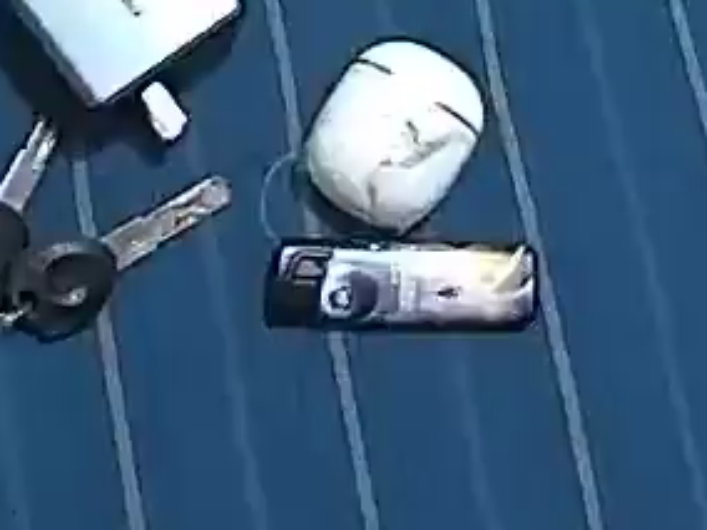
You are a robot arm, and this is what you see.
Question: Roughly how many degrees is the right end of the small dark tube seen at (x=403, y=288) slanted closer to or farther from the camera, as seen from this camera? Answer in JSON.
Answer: {"direction": "farther", "degrees": 12}

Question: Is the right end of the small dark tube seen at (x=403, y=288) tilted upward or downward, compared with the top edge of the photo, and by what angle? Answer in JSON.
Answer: {"direction": "down", "degrees": 2}

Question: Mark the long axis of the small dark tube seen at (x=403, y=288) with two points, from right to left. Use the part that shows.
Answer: (x=540, y=291) and (x=266, y=283)

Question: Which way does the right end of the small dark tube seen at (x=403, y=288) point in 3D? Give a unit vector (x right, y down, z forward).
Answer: [0.98, 0.05, 0.18]

